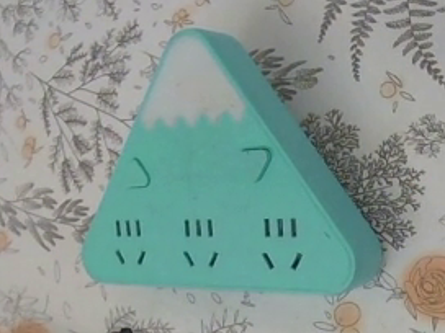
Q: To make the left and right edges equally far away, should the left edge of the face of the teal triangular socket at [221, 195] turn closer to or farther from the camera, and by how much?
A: Turn it 34° closer to the camera.
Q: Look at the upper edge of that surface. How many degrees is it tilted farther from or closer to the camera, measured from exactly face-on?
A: 4° closer.
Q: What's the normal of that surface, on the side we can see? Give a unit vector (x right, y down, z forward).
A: x=-0.55, y=0.03, z=-0.83
